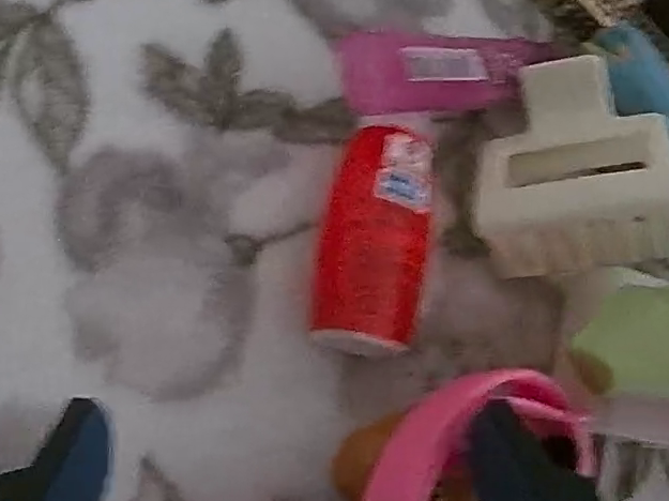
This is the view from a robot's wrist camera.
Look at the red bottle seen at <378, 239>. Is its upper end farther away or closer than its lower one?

Farther away.

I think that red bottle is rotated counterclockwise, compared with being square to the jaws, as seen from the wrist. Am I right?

No.

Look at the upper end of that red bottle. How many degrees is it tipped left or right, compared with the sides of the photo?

Right by 11°.

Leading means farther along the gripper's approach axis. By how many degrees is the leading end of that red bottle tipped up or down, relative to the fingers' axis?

Up by 62°.

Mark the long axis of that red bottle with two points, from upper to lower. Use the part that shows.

<399, 124> and <356, 354>

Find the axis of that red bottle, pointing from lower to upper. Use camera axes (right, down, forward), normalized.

[0.20, -0.96, 0.22]

